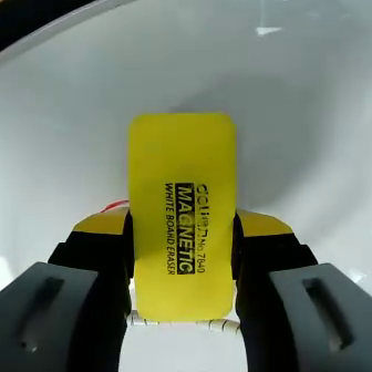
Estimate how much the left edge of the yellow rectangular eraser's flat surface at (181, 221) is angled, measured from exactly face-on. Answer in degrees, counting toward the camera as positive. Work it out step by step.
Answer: Normal (right, down, forward): (0.01, 0.10, -0.99)
Result: 0
